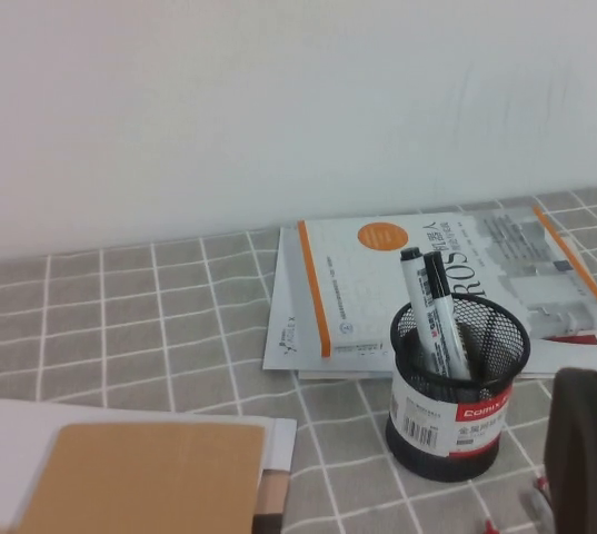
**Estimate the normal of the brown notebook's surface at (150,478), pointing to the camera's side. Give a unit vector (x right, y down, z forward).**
[-0.02, -0.82, -0.57]

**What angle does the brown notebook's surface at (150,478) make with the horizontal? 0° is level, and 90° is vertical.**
0 deg.

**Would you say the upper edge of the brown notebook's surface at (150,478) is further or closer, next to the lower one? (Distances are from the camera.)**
Further.

